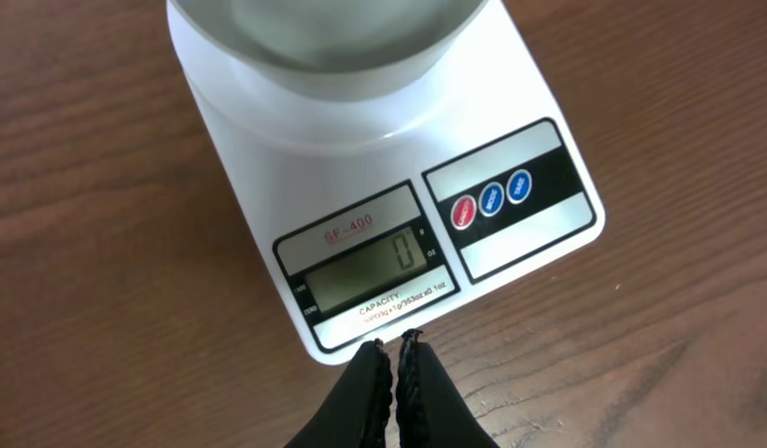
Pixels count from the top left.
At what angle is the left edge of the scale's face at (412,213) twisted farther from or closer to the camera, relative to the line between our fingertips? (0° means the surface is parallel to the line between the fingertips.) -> Closer to the camera by 4 degrees
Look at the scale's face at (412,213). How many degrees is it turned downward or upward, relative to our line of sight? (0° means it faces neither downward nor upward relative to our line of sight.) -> Upward by 4 degrees
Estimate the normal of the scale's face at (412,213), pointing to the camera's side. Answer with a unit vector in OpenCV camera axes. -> [0.04, -0.05, -1.00]
